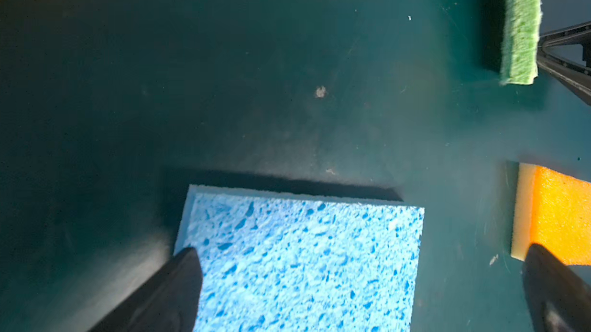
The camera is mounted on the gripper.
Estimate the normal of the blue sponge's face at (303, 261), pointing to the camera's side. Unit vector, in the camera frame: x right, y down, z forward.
[0.40, 0.19, -0.90]
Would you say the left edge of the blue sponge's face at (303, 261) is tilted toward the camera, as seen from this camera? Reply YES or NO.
YES
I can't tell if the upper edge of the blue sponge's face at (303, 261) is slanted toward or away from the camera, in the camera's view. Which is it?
Toward
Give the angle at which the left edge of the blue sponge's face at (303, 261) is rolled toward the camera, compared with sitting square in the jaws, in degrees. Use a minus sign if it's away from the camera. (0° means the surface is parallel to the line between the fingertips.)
34
